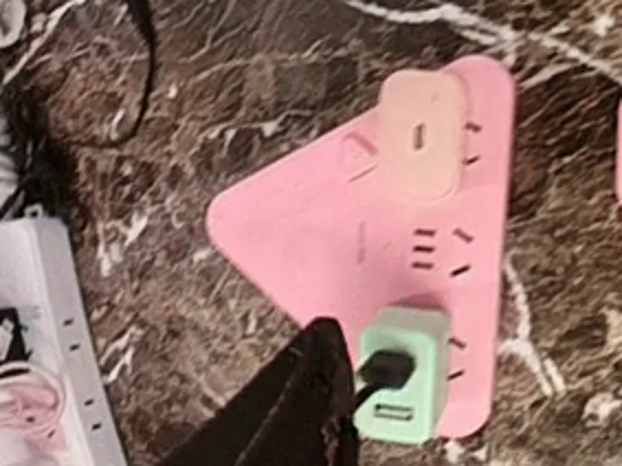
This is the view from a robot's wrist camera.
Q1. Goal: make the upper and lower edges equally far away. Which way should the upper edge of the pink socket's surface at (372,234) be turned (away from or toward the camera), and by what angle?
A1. turn it away from the camera by 6 degrees

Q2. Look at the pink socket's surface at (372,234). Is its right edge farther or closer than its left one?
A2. closer

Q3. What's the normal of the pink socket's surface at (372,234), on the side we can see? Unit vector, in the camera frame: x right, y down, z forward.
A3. [-0.26, 0.10, -0.96]

